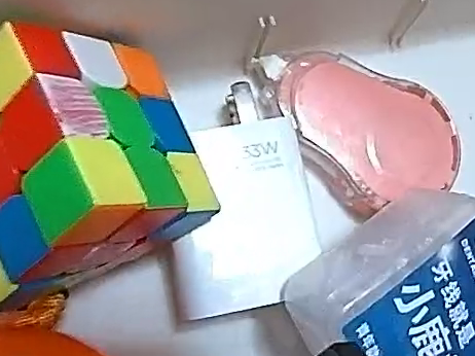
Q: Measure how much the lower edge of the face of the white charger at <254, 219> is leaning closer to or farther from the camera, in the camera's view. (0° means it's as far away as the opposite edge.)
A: closer to the camera by 6°
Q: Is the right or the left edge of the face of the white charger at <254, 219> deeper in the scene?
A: the right edge
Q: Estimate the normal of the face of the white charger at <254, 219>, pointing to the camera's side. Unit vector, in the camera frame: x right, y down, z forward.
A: x=0.20, y=-0.17, z=-0.96
